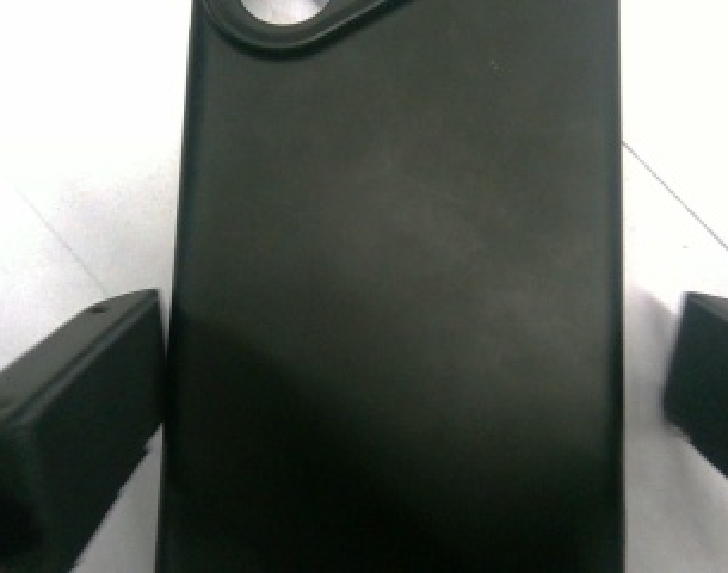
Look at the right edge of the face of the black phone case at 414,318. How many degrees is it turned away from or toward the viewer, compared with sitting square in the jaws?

toward the viewer by 4 degrees

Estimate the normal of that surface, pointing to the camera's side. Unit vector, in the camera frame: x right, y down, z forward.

x=-0.06, y=-0.03, z=-1.00

